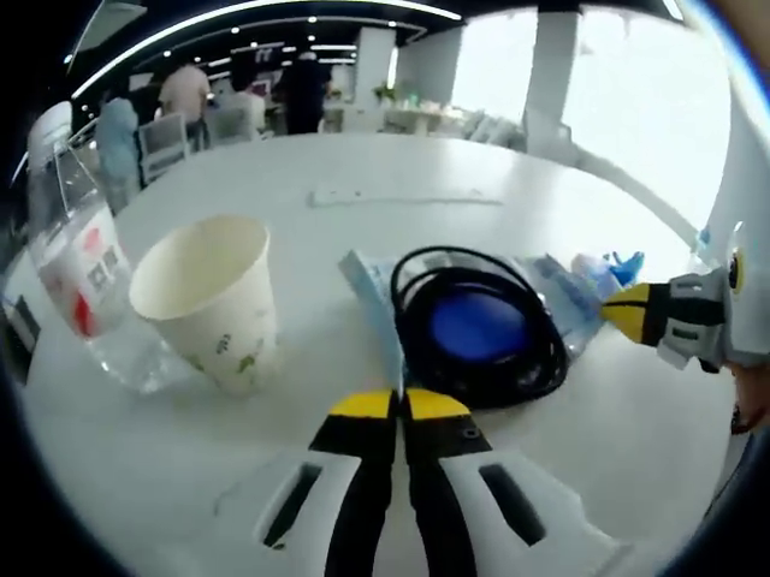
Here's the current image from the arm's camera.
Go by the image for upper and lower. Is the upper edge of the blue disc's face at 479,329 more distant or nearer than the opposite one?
more distant

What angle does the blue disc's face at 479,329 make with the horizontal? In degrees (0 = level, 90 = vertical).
6°

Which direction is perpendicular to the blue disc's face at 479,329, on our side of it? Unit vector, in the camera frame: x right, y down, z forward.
(-0.02, -0.71, -0.71)

